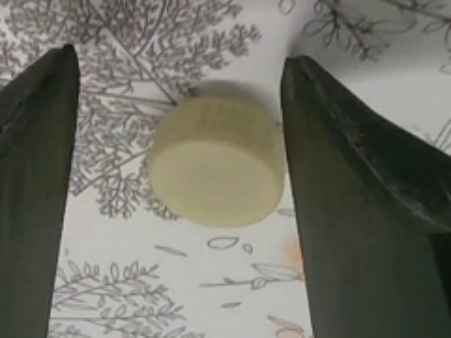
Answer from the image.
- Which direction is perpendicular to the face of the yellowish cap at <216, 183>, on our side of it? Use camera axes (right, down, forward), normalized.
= [-0.20, 0.72, -0.66]
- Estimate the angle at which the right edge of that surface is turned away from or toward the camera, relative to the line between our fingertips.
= toward by 13 degrees
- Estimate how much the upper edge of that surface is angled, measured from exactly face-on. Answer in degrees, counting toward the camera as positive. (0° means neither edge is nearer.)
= 49
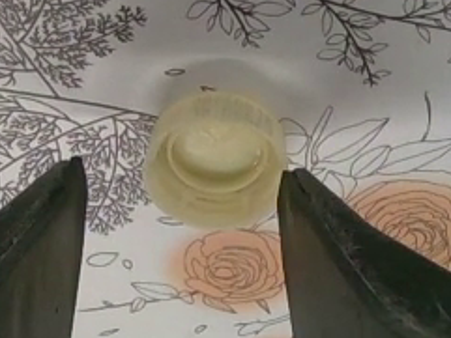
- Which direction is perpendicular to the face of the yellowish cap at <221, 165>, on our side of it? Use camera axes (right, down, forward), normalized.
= [-0.10, 0.40, -0.91]
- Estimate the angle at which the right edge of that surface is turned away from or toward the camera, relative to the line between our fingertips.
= toward by 8 degrees
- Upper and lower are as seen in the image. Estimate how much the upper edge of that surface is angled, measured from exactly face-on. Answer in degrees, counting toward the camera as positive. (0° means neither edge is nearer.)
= 23
